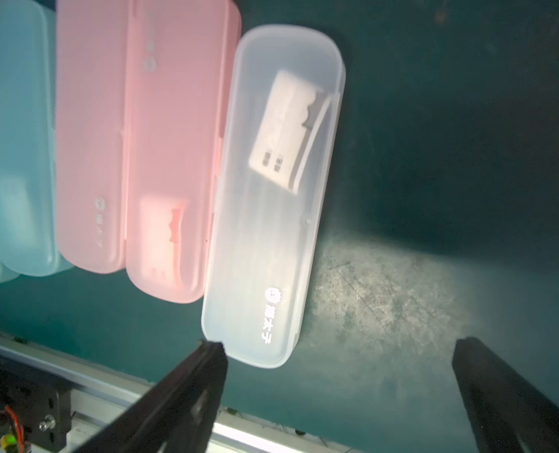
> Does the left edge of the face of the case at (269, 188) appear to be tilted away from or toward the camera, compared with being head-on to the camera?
away from the camera
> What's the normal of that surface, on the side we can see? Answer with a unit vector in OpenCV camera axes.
(-0.40, 0.11, -0.91)
